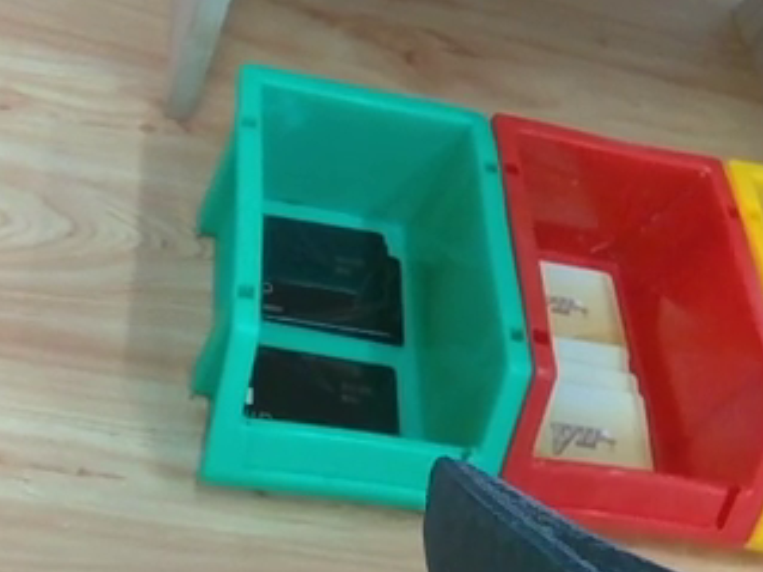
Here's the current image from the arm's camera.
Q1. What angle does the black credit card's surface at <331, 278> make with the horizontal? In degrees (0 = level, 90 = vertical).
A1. 2 degrees

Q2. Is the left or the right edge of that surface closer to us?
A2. Left

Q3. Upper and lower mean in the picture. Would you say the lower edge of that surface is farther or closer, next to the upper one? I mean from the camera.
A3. Closer

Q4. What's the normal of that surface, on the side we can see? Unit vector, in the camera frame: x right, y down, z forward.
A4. (0.38, -0.53, -0.76)

